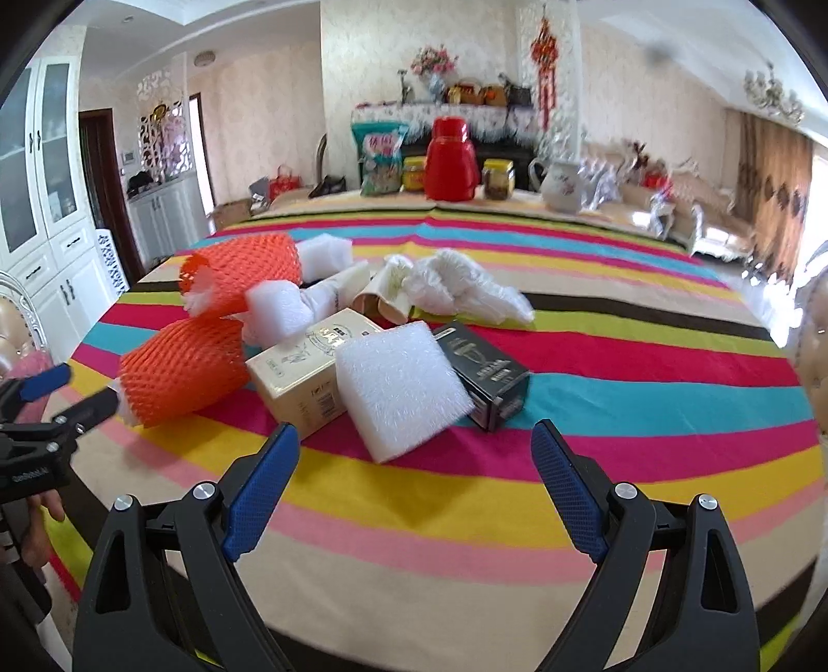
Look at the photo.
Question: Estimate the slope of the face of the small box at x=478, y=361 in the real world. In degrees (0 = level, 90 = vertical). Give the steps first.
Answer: Normal (right, down, forward): x=-0.10, y=-0.79, z=-0.60
Up: x=-0.04, y=-0.81, z=-0.59
Result: 3 degrees

